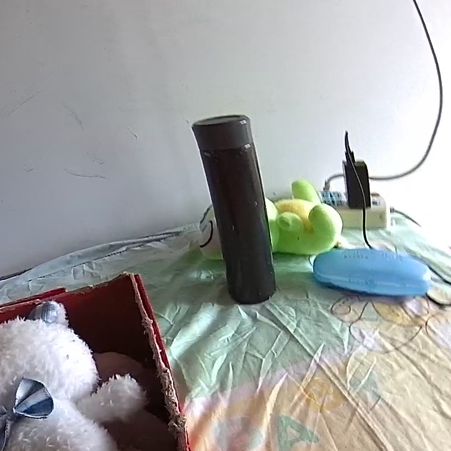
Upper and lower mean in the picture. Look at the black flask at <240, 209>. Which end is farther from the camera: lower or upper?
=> Lower
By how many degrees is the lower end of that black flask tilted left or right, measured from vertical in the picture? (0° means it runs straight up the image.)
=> Right by 11 degrees
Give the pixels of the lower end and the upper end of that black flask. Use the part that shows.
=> <255, 303> and <218, 116>
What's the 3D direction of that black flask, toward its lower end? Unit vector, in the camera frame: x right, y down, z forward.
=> [0.16, 0.92, 0.35]
